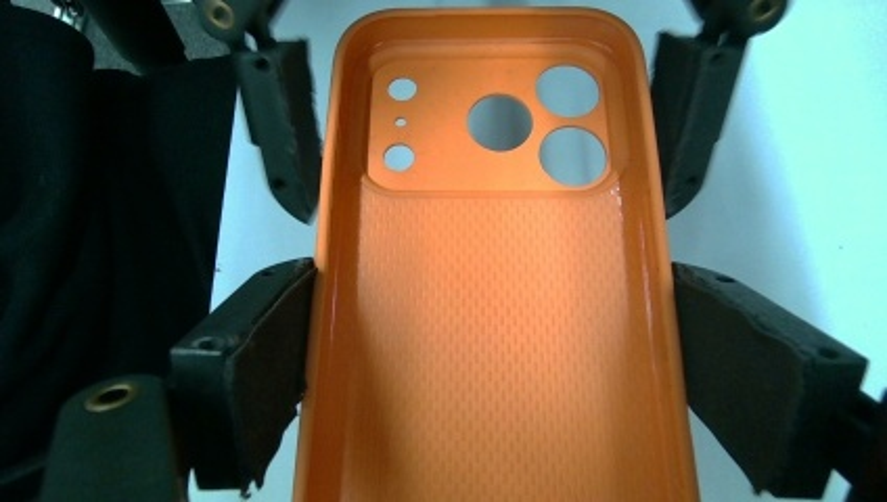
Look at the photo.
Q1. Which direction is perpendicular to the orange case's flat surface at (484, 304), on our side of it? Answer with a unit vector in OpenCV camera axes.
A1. [-0.04, -0.26, -0.97]

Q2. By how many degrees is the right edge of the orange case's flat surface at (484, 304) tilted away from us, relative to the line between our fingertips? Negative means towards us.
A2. -3

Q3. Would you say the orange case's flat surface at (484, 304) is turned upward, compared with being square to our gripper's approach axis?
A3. Yes

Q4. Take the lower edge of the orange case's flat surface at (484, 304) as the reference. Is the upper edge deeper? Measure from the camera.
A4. Yes

